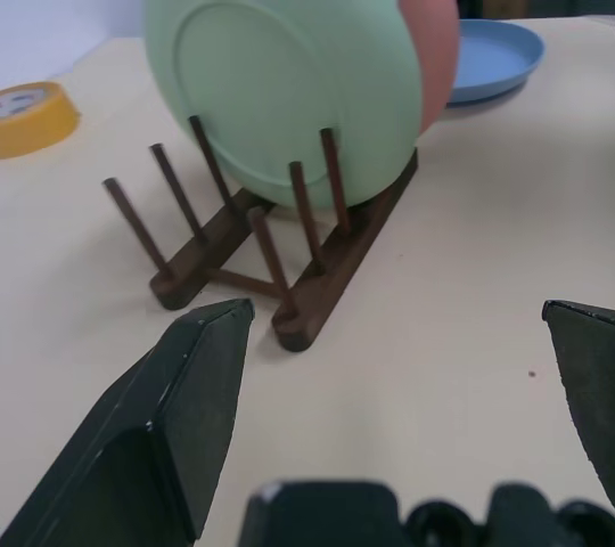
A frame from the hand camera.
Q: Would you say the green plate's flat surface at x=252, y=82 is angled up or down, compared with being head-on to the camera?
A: Down.
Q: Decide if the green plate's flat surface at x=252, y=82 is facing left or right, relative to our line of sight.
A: Left.
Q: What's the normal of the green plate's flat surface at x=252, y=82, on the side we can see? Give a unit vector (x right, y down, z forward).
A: (-0.47, 0.69, -0.55)
